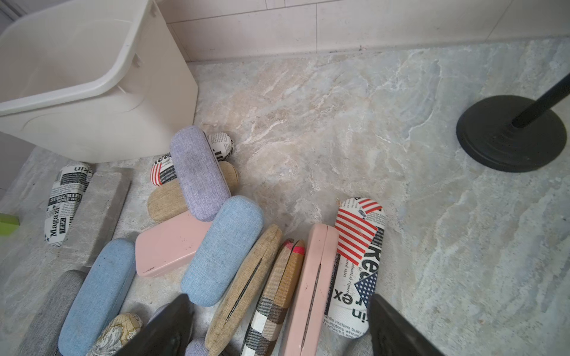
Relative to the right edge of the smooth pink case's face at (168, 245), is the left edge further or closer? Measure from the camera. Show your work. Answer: Normal (right, down, forward): [-0.16, -0.38, -0.91]
Result: Further.
